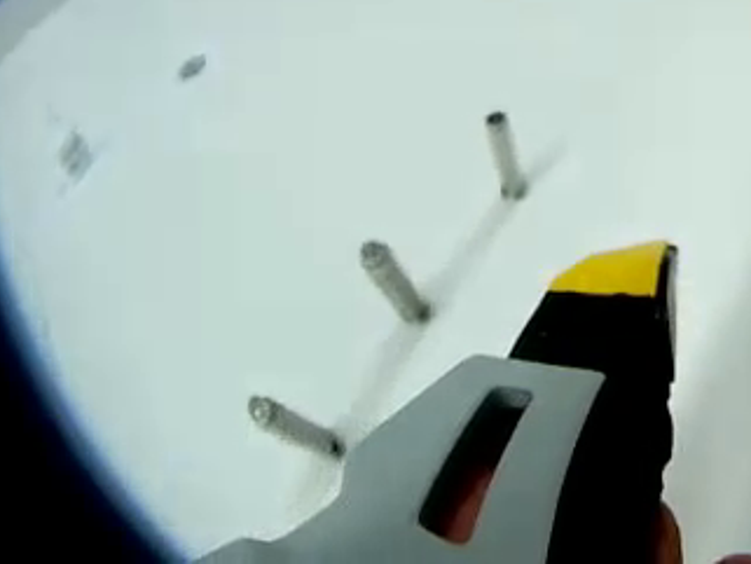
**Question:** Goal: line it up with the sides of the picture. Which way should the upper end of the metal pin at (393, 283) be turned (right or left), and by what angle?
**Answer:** Turn it 36 degrees right.

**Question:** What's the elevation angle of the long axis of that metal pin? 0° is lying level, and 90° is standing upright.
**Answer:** 88 degrees.

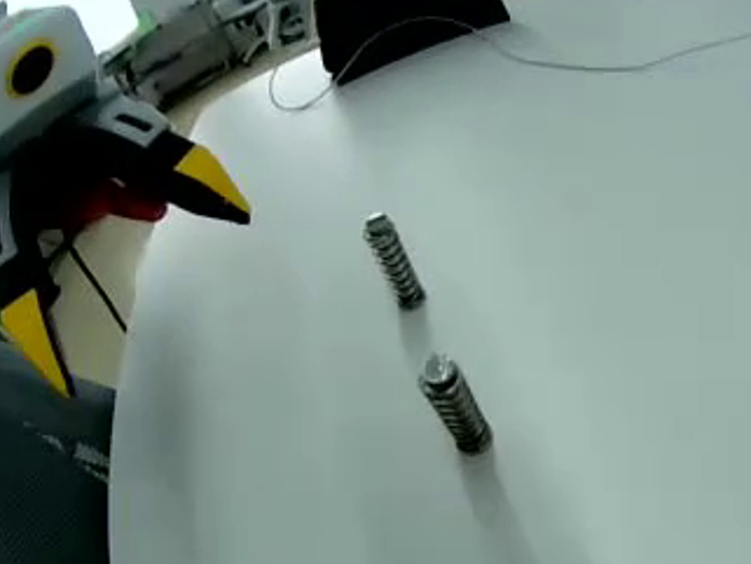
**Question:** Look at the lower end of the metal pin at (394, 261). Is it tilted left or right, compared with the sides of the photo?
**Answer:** Right.

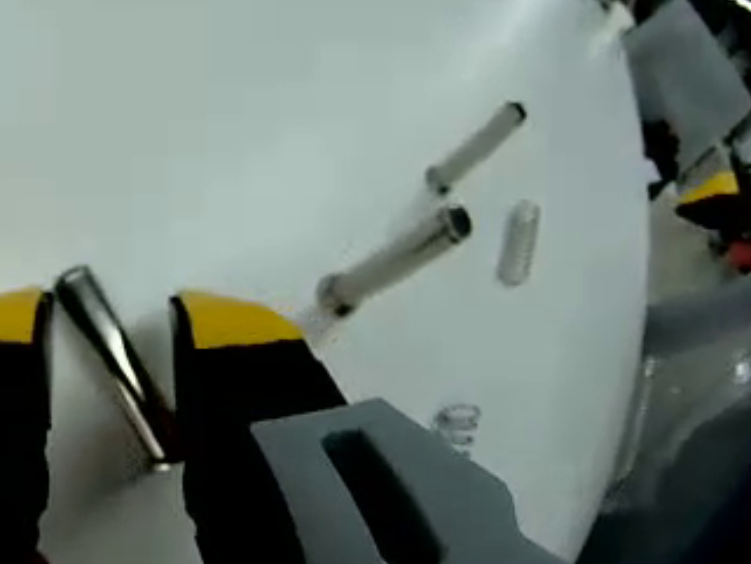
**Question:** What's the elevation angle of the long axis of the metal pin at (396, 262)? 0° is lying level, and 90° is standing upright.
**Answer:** 89 degrees.

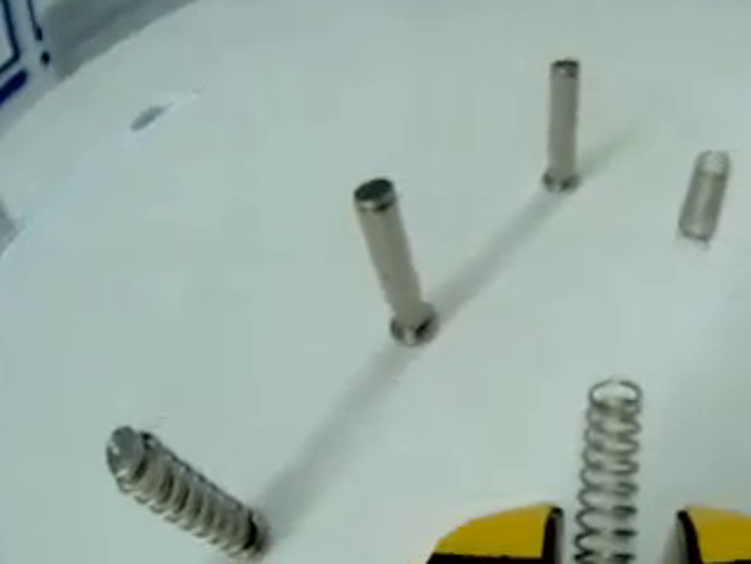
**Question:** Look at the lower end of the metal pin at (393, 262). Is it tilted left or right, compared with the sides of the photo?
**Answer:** Right.

